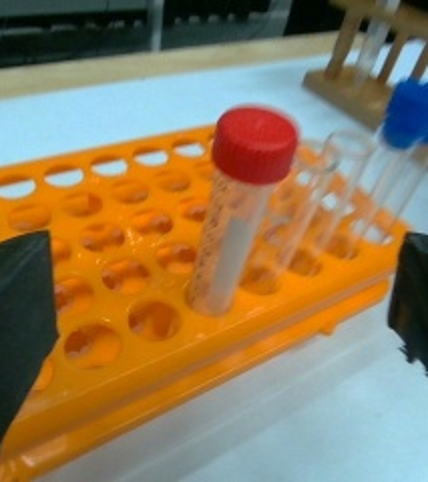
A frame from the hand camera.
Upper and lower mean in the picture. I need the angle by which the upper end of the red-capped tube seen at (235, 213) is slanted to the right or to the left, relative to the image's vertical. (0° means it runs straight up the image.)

17 degrees to the right

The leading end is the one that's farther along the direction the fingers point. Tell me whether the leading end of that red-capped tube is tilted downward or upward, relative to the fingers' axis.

downward

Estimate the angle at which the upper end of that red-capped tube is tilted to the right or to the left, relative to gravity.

2 degrees to the right

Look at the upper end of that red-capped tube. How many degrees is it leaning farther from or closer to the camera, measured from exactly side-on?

48 degrees closer to the camera

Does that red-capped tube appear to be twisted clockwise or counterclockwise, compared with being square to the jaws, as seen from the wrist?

clockwise

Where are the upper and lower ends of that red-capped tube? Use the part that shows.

(267, 108) and (204, 314)

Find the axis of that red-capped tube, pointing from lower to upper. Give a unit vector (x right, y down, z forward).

x=0.17, y=-0.63, z=-0.75

